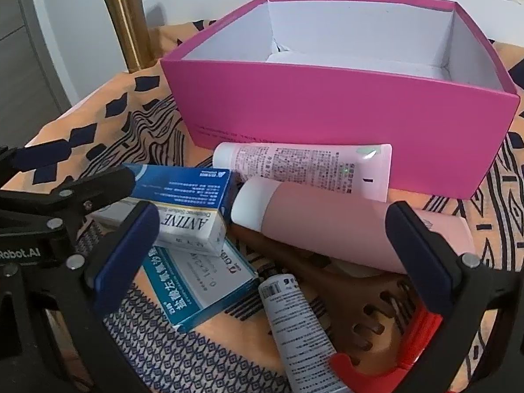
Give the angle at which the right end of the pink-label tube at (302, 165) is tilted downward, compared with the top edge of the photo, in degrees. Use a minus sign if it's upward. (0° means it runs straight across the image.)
7
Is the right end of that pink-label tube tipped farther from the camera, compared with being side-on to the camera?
no
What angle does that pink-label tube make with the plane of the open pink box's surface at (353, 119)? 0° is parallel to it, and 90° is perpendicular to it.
4 degrees
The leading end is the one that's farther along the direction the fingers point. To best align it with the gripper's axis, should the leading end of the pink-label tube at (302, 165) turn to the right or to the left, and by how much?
turn it 66 degrees right
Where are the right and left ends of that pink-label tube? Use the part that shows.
(390, 174) and (213, 154)
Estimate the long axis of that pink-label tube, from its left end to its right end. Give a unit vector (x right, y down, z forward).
x=0.90, y=0.17, z=-0.40
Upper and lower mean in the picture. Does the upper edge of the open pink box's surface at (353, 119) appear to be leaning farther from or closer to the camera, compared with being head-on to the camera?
closer
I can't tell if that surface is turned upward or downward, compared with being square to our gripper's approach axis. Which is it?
down
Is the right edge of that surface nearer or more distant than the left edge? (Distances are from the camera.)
nearer
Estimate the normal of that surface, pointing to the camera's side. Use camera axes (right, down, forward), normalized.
x=-0.42, y=0.77, z=-0.48
